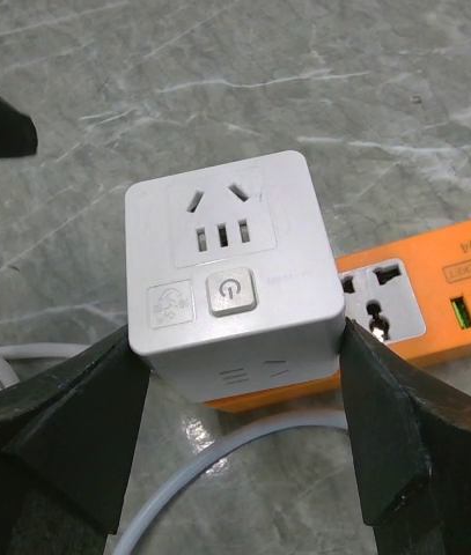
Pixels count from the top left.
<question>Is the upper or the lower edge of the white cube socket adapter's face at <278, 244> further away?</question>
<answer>Upper.</answer>
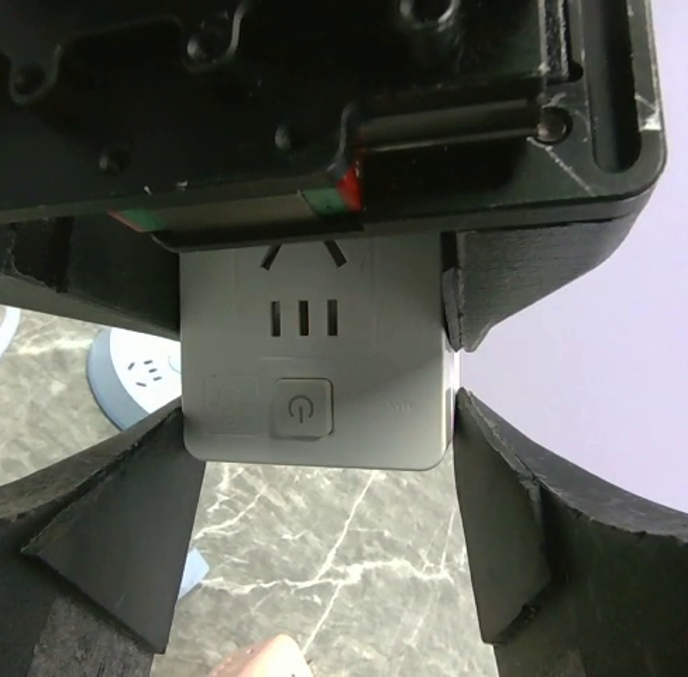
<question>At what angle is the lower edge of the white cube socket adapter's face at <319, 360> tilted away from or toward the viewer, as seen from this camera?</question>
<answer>2° away.</answer>
